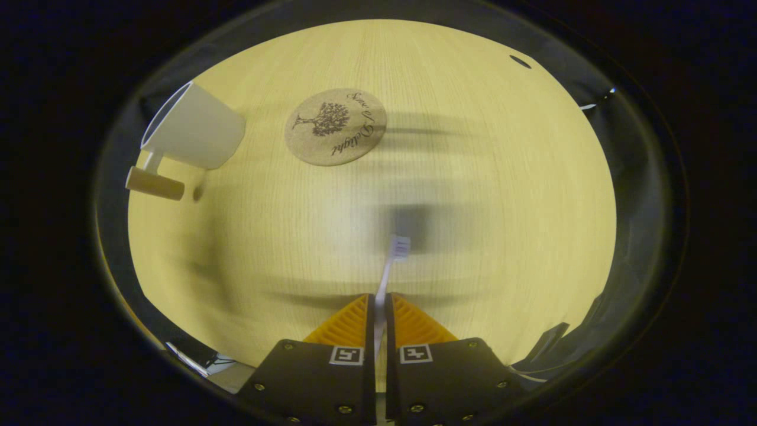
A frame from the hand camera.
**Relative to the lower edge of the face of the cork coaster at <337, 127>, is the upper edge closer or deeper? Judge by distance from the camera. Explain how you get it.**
Normal (right, down, forward): (0.05, -0.07, -1.00)
Result: Deeper

